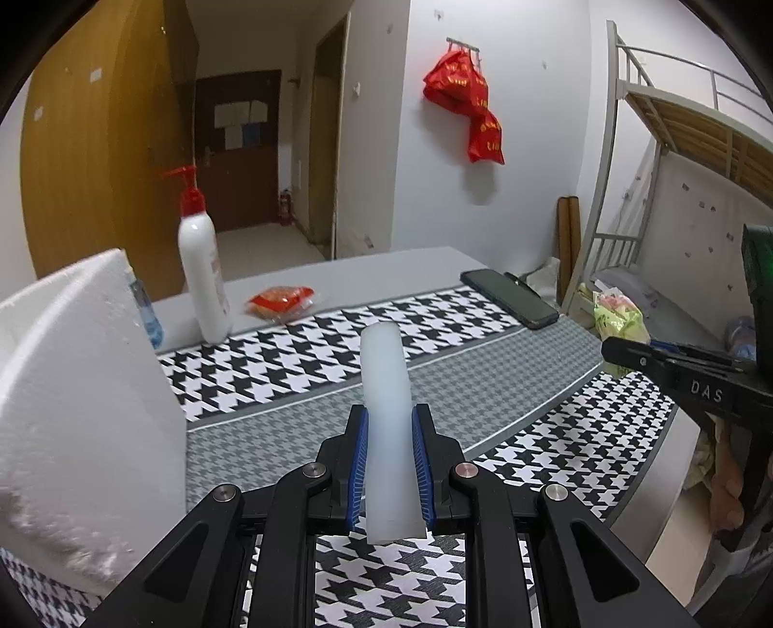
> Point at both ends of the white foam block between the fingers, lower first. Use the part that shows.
(393, 543) and (383, 323)
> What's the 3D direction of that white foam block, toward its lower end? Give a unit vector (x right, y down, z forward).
x=0.04, y=0.72, z=-0.69
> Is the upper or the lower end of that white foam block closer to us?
lower
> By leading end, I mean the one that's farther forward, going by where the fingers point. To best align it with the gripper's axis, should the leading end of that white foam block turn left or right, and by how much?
turn it right by 3 degrees
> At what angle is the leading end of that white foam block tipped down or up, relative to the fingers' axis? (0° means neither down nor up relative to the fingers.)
up by 35 degrees
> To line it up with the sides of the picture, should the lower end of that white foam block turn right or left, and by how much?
turn it left by 3 degrees
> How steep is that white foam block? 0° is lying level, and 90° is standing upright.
14 degrees
